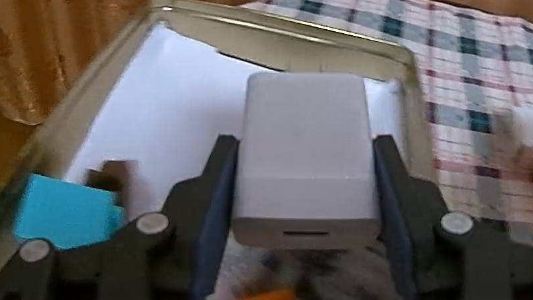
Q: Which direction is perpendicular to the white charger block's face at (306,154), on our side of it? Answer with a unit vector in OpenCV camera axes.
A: x=-0.07, y=-0.49, z=-0.87
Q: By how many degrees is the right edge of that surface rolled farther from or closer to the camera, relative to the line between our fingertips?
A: 1° closer to the camera.
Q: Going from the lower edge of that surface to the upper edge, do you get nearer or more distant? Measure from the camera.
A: More distant.
